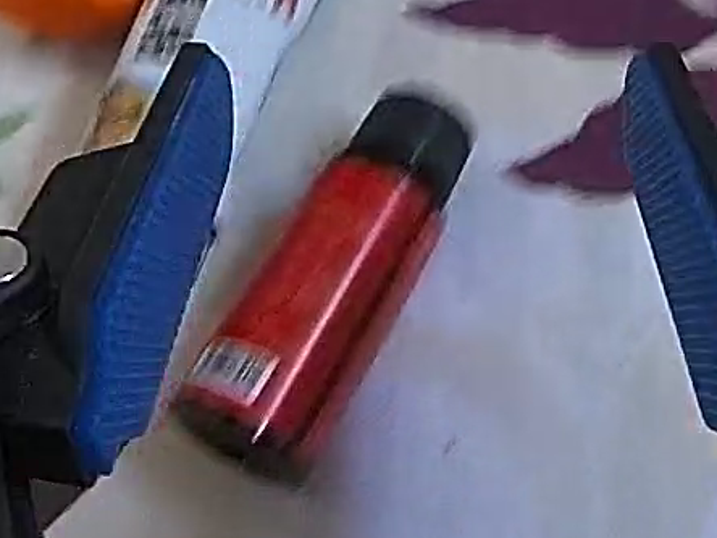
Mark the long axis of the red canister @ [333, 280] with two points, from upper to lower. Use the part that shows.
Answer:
[435, 98] and [229, 458]
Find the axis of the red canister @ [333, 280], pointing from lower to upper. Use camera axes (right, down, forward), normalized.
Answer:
x=0.43, y=-0.80, z=0.43
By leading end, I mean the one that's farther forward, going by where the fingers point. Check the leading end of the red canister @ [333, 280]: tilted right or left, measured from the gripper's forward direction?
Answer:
Right
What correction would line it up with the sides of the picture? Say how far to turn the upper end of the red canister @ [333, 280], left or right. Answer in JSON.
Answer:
{"turn": "left", "degrees": 30}
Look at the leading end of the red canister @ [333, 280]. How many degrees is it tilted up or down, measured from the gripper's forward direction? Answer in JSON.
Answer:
{"direction": "up", "degrees": 20}
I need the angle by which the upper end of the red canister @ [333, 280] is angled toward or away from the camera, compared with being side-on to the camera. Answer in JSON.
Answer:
{"direction": "away", "degrees": 25}
